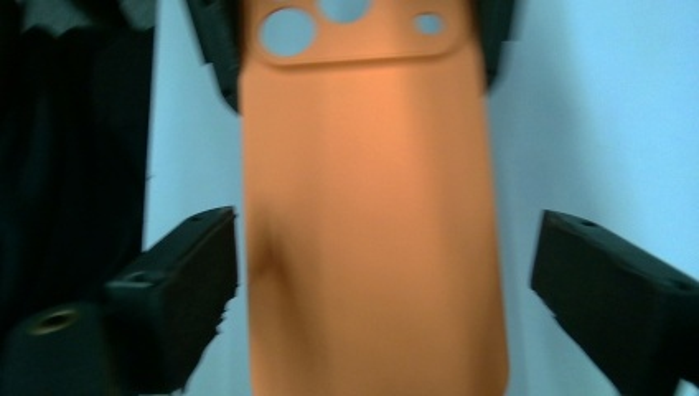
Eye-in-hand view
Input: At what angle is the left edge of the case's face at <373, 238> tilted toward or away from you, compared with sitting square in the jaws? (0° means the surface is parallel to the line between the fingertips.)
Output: 1° away
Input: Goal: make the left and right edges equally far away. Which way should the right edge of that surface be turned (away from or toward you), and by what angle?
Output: turn it 4° toward me
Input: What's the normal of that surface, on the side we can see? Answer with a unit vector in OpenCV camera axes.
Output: (0.00, -0.12, -0.99)
